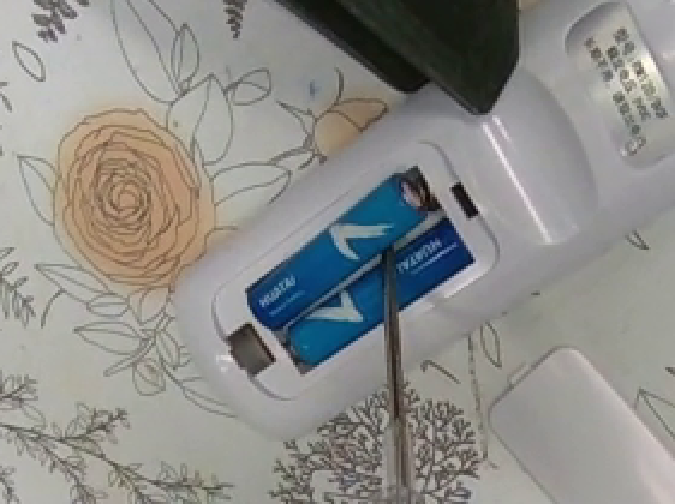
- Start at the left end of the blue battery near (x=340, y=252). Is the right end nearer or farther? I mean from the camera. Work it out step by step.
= Ends: right (x=426, y=185); left (x=256, y=317)
Axis, left to right (right, down, forward): x=0.76, y=-0.57, z=-0.32
Result: nearer
